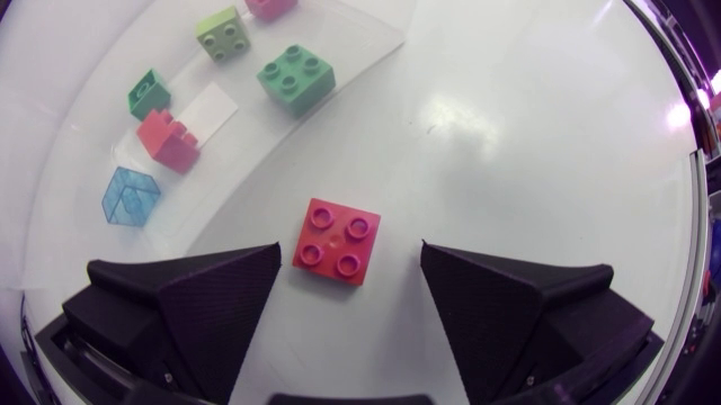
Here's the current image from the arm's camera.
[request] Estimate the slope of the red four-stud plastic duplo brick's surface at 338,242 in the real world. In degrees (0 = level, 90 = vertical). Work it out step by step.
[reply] Normal (right, down, forward): [-0.03, -0.16, -0.99]
Up: [-0.03, -0.18, -0.98]
Result: 1°
